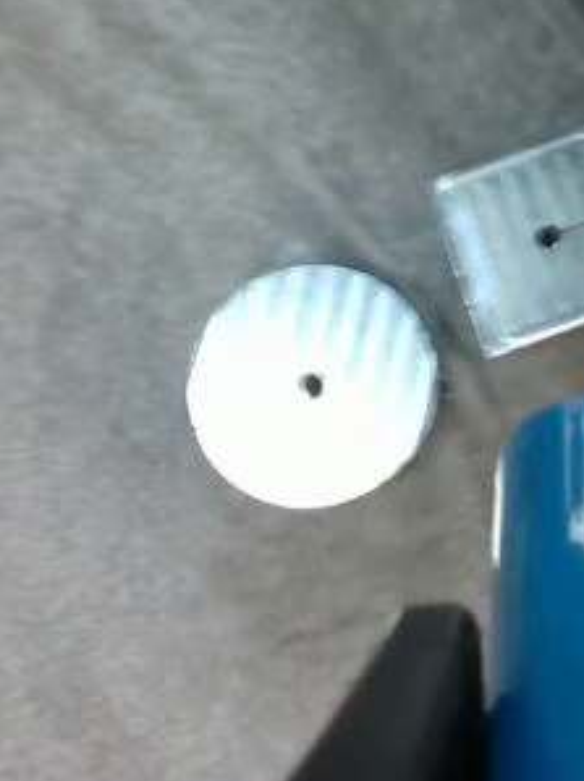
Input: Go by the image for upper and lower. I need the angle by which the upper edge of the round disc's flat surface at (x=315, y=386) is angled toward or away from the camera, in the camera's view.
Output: away by 2 degrees
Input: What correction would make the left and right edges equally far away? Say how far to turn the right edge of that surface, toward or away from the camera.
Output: turn it away from the camera by 4 degrees
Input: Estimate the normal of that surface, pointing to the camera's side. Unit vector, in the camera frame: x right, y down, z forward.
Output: x=-0.09, y=-0.04, z=-1.00
